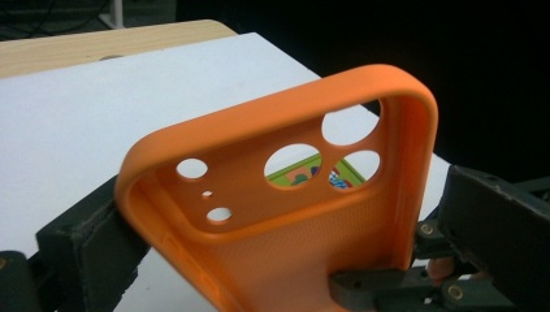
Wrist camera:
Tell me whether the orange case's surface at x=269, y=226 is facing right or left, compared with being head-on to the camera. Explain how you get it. Normal (right, down, forward): [0.16, 0.56, -0.81]
Result: right
